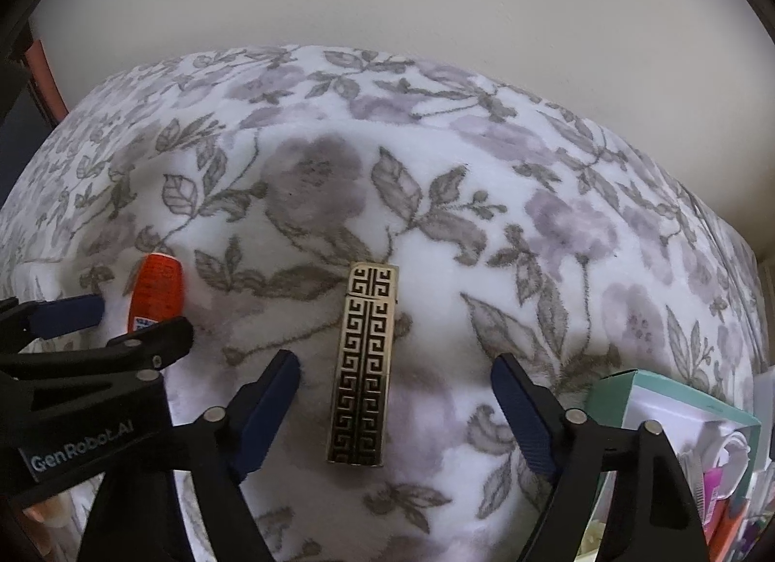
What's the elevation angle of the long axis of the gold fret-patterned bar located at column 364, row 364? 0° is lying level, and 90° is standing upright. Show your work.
Ends: upper column 373, row 263; lower column 356, row 464
Axis, lower to upper (right, down, forward): [0.07, -0.92, 0.39]
Up: [0.03, -0.40, -0.92]
Result: 1°

